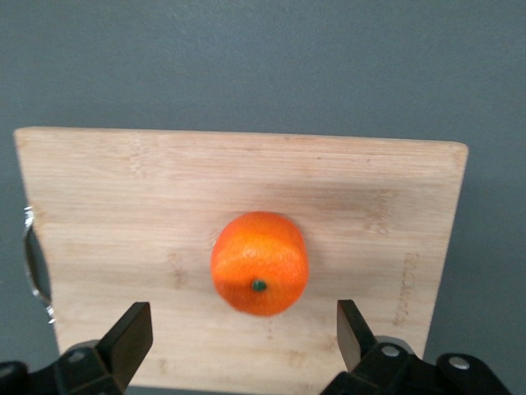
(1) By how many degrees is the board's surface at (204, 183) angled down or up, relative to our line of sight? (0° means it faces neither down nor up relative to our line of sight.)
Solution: Down by 15°
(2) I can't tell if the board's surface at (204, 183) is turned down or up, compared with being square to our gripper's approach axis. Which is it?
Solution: Down
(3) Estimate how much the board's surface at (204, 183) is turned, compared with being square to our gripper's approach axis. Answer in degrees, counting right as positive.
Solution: -3
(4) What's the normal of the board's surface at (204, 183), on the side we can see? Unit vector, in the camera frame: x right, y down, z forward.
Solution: x=-0.06, y=0.29, z=-0.96
